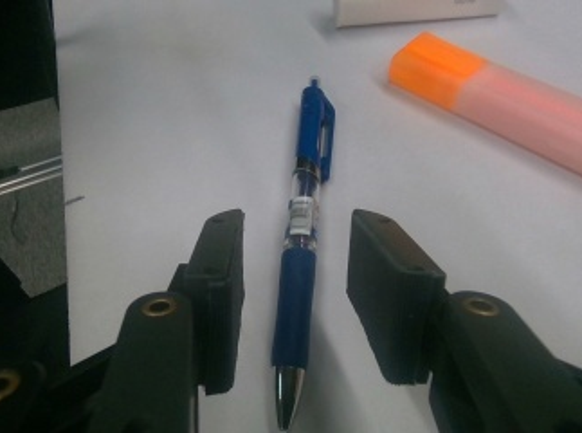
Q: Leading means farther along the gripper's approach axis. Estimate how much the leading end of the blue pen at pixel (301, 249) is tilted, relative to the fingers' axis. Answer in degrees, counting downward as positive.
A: -39
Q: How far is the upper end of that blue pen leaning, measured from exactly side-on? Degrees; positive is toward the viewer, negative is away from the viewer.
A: -35
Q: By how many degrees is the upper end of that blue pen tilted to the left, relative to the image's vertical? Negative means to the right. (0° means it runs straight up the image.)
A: -7
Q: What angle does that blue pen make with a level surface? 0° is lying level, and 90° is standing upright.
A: 0°
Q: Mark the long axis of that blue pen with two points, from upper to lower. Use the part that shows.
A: (320, 78) and (279, 429)
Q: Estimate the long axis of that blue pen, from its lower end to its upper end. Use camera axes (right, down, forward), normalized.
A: (0.12, -0.83, 0.55)
